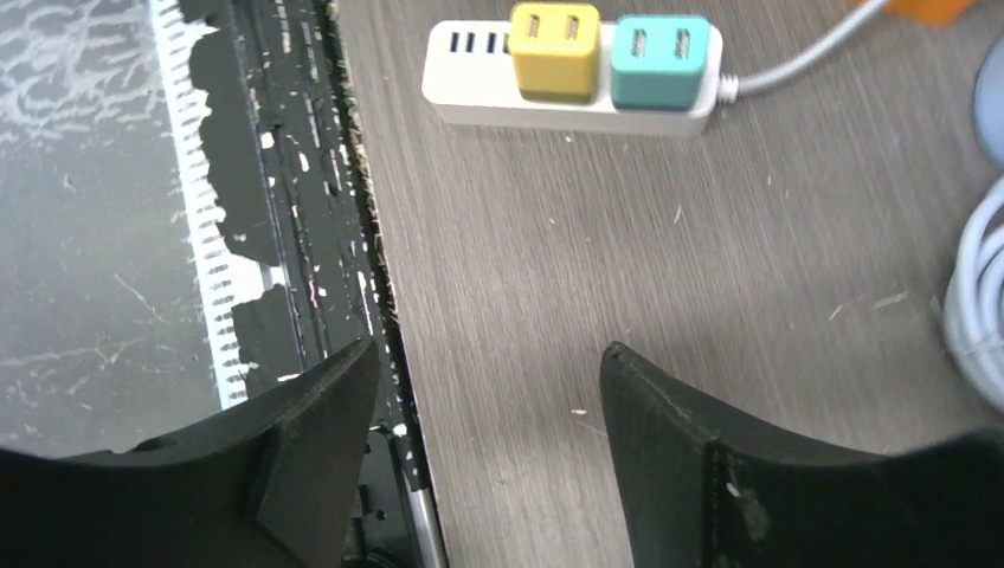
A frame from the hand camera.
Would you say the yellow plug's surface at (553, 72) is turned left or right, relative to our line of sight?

Left.

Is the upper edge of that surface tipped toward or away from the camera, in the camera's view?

Toward.

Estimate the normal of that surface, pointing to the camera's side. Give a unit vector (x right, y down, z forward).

[-0.16, 0.97, -0.19]

